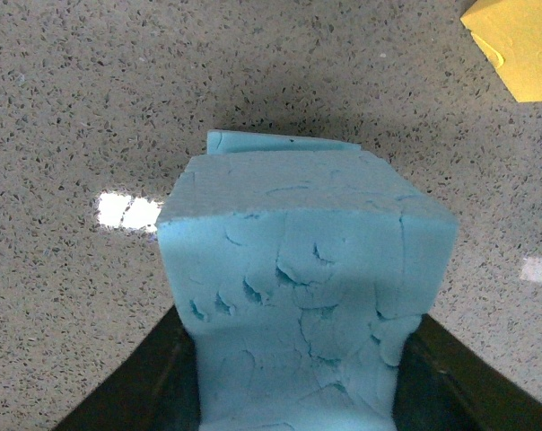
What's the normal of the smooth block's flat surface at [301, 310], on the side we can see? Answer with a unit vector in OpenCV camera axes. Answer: (0.06, 0.27, -0.96)
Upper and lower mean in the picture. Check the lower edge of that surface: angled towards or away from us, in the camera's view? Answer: away
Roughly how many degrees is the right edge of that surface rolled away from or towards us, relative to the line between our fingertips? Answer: 0°
